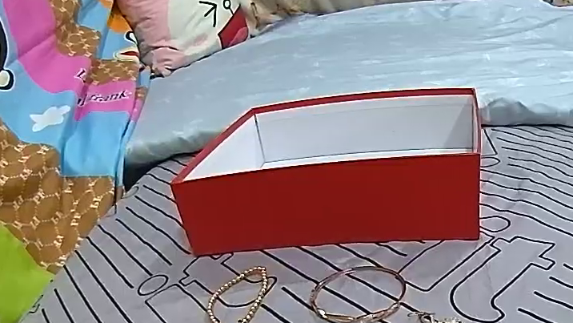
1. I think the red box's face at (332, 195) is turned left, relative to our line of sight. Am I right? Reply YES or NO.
YES
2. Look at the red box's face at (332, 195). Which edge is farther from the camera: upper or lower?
Lower.
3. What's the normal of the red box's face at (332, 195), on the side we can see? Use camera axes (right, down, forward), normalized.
(-0.27, 0.41, -0.87)
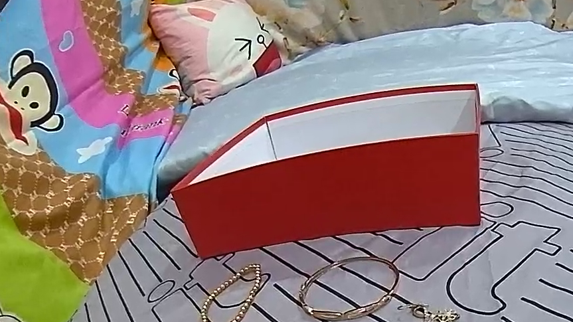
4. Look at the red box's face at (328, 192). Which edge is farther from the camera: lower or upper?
Lower.
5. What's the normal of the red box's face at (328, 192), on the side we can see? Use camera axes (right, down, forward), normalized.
(-0.32, 0.39, -0.86)
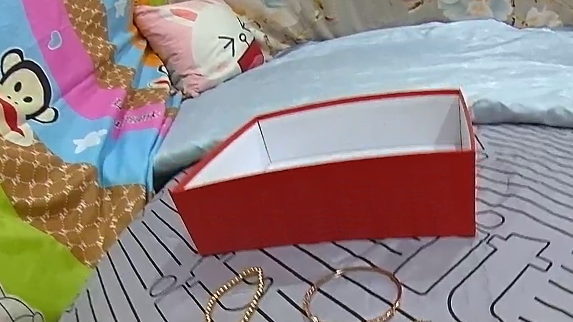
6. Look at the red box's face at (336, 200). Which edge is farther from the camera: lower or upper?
Lower.
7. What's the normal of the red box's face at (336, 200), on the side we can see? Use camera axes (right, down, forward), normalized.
(-0.28, 0.44, -0.85)
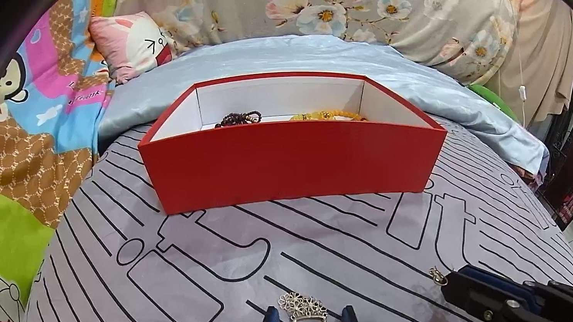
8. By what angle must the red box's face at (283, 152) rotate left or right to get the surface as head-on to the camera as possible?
Turn it left by 7°.
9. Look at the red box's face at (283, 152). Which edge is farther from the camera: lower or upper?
Lower.
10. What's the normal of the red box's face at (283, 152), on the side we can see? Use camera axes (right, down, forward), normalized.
(0.11, 0.55, -0.83)
